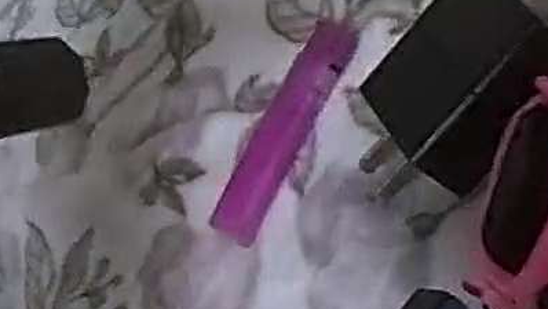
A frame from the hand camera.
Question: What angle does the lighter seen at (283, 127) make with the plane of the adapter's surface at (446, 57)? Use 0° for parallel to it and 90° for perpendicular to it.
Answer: 5 deg

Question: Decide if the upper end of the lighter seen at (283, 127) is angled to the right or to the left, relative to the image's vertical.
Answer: to the right

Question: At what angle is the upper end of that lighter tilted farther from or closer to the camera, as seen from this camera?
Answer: 6 deg farther from the camera

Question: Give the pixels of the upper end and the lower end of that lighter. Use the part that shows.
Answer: (344, 22) and (227, 236)

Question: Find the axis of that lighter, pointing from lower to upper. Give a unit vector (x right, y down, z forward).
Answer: x=0.51, y=-0.86, z=0.07

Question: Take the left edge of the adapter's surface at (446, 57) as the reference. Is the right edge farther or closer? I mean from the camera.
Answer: closer

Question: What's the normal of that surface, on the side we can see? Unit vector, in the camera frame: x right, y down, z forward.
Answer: x=-0.72, y=-0.37, z=-0.59

